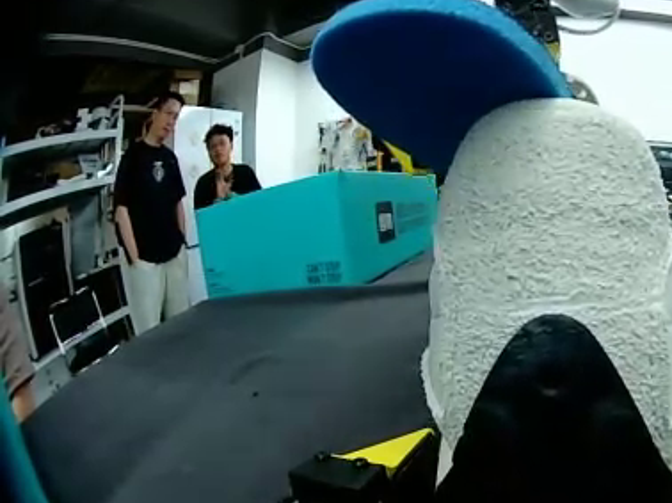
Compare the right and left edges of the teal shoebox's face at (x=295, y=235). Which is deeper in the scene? Left.
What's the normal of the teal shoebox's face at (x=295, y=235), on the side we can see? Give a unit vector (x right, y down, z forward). (-0.54, 0.18, -0.82)
